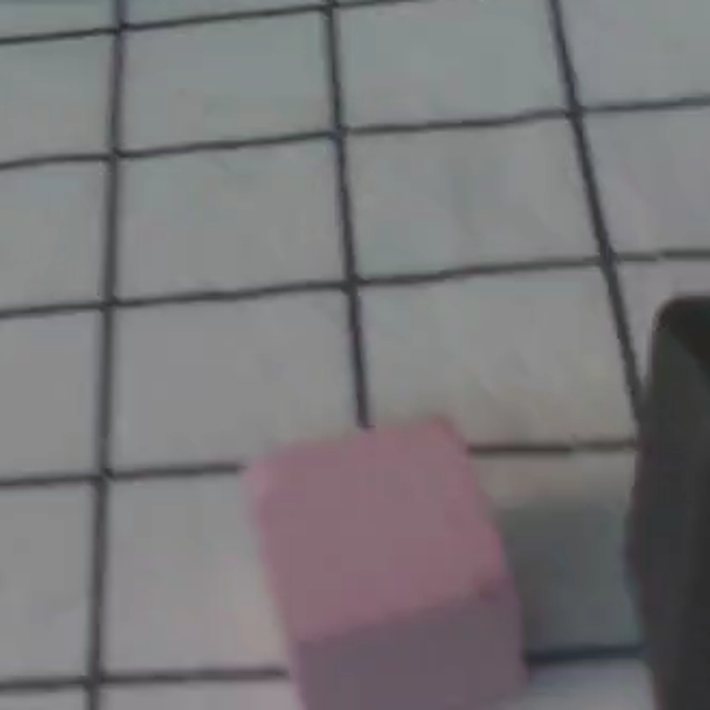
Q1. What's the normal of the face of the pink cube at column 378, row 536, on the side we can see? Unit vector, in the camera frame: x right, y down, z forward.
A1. (-0.06, -0.60, -0.80)

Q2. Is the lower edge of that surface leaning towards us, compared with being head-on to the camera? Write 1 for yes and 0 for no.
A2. 1

